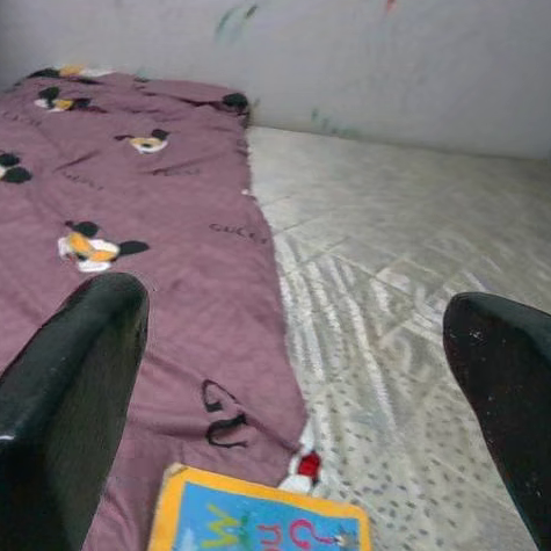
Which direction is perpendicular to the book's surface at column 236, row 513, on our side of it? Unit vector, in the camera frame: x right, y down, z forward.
[0.35, -0.75, -0.56]
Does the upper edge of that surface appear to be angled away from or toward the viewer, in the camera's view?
Away
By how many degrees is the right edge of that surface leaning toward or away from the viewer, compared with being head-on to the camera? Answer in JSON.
{"direction": "away", "degrees": 19}
